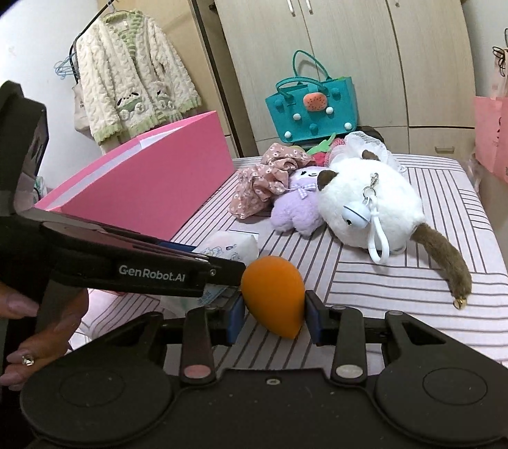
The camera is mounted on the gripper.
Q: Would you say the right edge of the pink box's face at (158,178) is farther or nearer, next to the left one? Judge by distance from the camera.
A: Farther
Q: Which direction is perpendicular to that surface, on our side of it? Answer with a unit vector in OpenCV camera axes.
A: [0.89, -0.01, -0.46]
